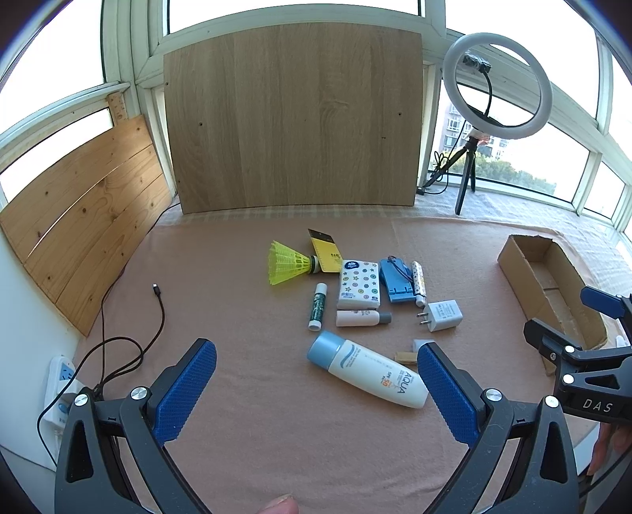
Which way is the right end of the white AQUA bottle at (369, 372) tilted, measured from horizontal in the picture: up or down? down
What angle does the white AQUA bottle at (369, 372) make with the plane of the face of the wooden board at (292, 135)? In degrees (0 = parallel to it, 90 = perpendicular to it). 31 degrees
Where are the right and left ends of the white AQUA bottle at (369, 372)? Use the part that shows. (426, 400) and (313, 341)
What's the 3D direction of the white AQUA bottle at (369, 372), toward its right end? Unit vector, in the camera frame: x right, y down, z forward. x=0.84, y=0.40, z=-0.36
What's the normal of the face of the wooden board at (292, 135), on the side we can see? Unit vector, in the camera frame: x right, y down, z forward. x=-0.01, y=0.53, z=-0.85
